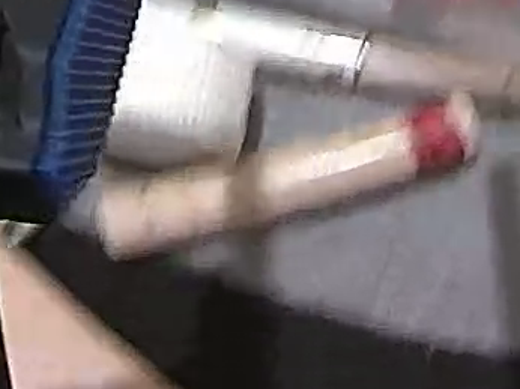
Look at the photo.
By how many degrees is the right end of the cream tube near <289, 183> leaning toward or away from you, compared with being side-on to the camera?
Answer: 2 deg toward.
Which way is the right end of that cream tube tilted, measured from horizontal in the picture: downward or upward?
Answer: Up.
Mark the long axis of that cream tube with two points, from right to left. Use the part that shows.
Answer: <480, 123> and <94, 227>
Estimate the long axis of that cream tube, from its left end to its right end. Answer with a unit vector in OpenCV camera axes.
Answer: [0.96, -0.28, -0.07]
